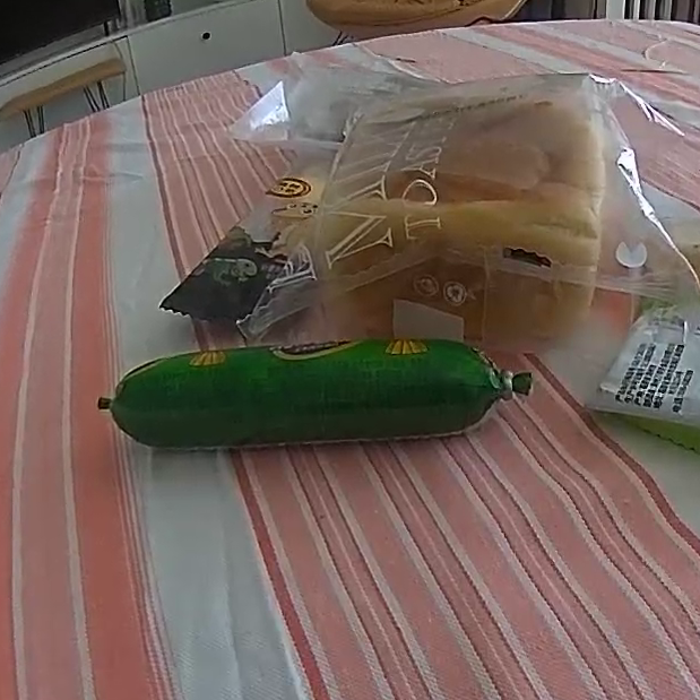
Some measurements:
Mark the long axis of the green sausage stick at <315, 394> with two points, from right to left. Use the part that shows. <532, 386> and <100, 415>
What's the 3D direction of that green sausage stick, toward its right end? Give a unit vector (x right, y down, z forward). (0.98, -0.05, -0.19)
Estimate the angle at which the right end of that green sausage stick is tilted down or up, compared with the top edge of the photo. 4° up.
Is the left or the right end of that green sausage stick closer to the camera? Right.
